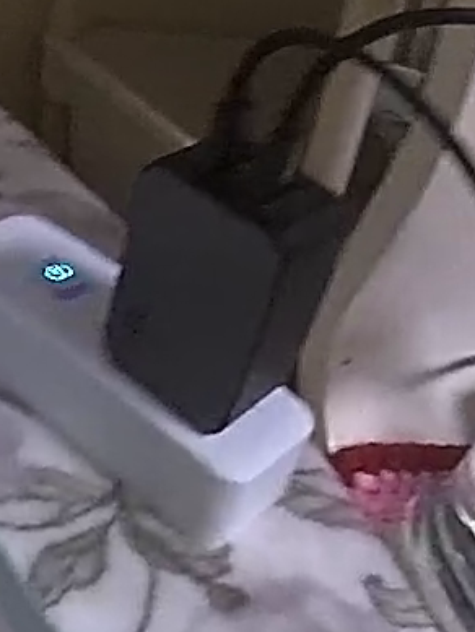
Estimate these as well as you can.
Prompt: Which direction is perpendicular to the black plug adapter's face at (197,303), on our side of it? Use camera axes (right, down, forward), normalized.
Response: x=-0.50, y=0.38, z=-0.77

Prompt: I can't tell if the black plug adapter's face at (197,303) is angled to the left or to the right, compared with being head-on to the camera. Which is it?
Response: Left.

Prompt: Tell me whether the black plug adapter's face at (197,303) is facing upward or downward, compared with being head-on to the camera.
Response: Down.

